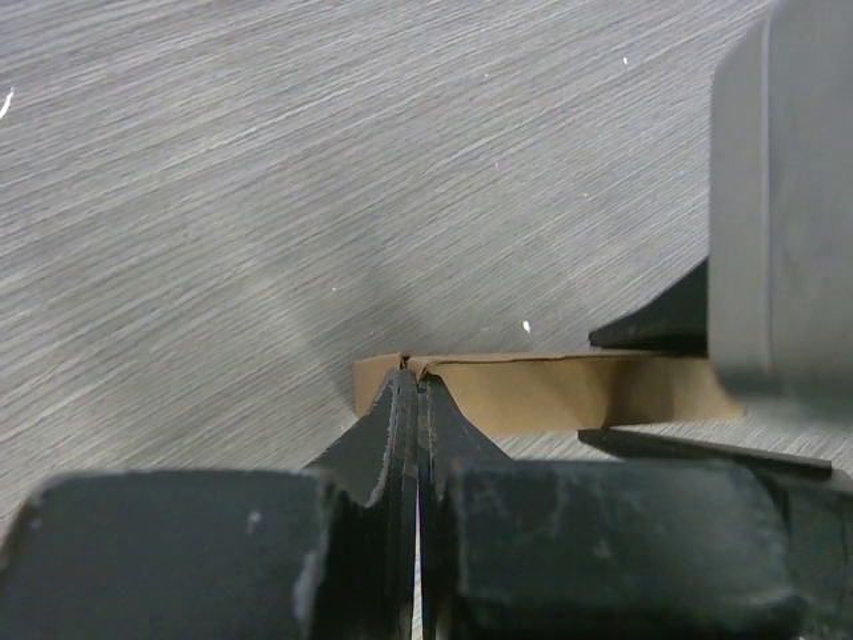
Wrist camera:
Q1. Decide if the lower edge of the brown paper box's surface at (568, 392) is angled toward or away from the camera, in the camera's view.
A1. Away from the camera.

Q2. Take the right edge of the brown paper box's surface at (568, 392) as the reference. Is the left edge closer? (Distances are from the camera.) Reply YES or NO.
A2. YES

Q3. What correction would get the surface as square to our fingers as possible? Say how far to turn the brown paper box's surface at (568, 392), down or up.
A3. Turn it 40° down.

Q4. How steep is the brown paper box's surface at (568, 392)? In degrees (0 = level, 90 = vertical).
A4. 17°.

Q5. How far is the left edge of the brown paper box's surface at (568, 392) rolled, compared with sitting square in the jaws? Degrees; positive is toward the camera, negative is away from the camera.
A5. 16

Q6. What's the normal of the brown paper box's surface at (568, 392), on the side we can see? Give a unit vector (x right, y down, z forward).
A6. x=0.28, y=0.16, z=-0.95

